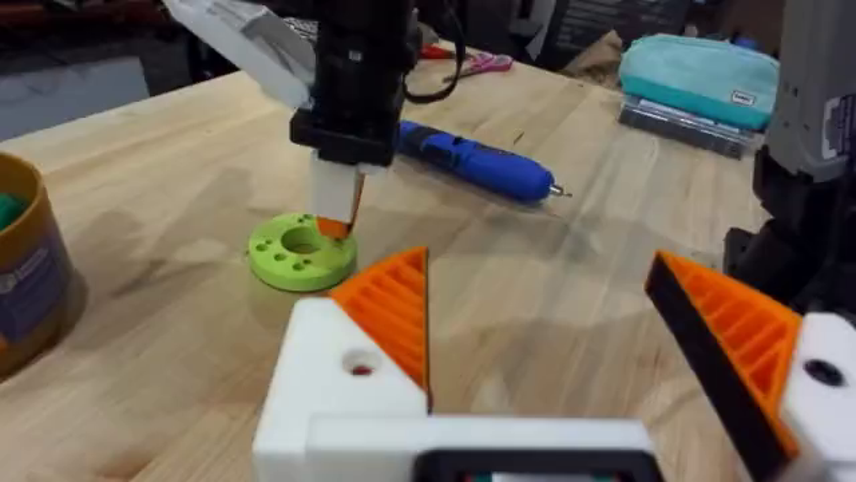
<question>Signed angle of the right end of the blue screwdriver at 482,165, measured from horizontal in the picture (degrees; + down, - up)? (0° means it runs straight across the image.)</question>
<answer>21</answer>
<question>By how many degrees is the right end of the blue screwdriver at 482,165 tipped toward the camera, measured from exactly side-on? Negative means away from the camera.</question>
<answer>18</answer>
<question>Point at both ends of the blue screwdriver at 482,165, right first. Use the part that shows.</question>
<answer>569,198 and 396,132</answer>
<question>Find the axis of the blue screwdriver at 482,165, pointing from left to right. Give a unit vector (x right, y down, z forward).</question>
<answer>[0.86, 0.39, -0.33]</answer>
